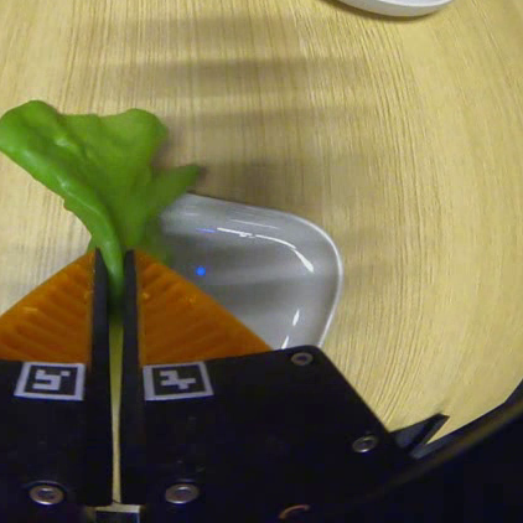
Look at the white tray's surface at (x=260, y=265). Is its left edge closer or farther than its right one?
Closer
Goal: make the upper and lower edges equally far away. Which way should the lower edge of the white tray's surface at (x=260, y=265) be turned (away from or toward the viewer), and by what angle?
Turn it toward the viewer by 6°
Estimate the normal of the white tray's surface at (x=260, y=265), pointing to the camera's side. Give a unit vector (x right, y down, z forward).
[0.18, 0.08, -0.98]
